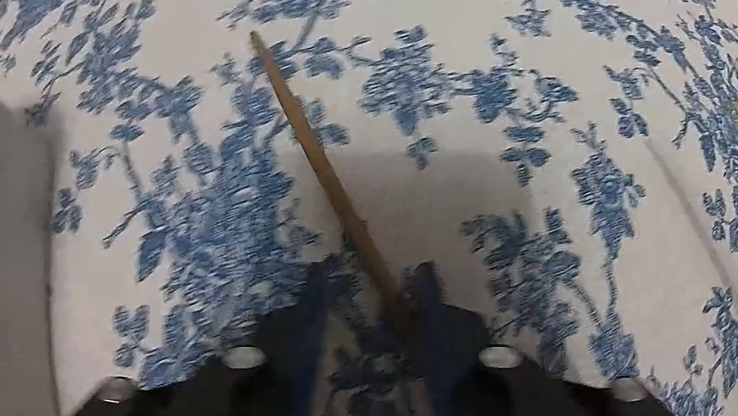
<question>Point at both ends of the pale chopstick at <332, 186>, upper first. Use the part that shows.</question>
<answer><253, 31> and <415, 339></answer>
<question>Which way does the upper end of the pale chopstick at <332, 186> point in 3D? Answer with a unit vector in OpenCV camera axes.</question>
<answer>x=-0.47, y=-0.84, z=0.28</answer>
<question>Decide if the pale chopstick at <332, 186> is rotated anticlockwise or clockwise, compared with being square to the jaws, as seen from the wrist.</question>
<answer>Anticlockwise.</answer>
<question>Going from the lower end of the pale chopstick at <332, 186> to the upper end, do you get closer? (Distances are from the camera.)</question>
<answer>No.</answer>
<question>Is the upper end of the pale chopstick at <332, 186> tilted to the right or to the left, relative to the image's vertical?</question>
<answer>To the left.</answer>
